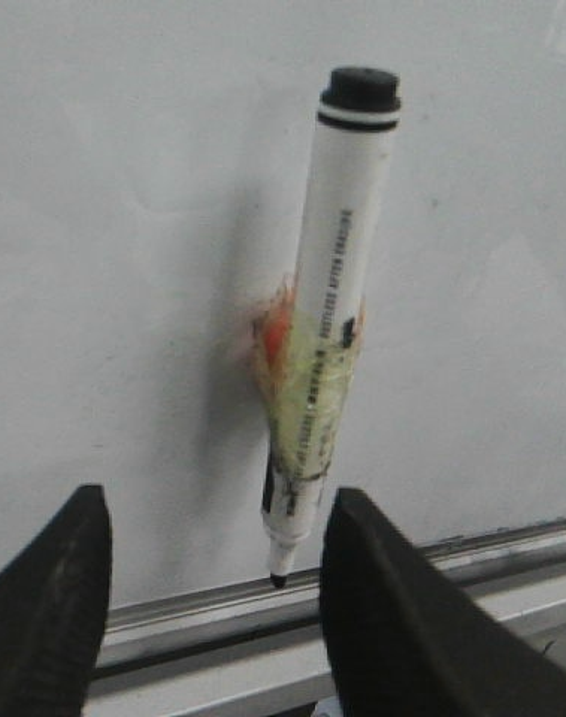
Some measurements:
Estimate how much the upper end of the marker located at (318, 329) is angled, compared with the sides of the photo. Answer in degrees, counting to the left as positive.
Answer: -10
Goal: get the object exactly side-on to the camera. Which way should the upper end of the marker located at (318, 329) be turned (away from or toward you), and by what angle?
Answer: turn it 35° away from me
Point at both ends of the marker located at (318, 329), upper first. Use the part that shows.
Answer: (363, 67) and (275, 586)
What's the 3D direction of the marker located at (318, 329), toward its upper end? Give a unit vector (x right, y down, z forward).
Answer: (0.12, -0.82, -0.56)
